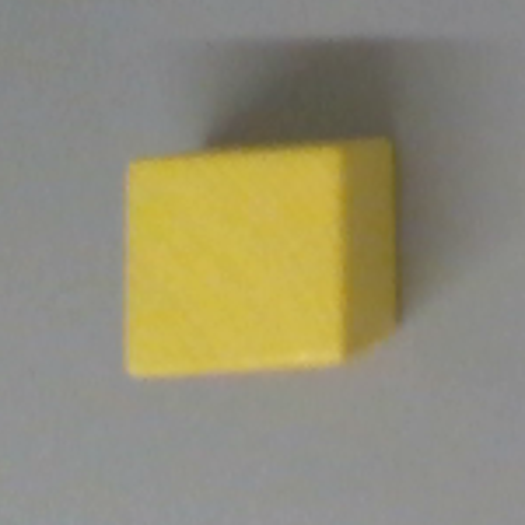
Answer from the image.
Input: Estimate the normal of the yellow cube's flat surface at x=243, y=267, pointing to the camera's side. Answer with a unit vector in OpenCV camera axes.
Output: (-0.25, 0.04, -0.97)
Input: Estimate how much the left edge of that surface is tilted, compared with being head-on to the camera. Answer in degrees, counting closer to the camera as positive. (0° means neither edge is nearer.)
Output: -15
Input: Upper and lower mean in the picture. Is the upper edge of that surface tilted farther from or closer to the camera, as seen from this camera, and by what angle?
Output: 3° closer to the camera
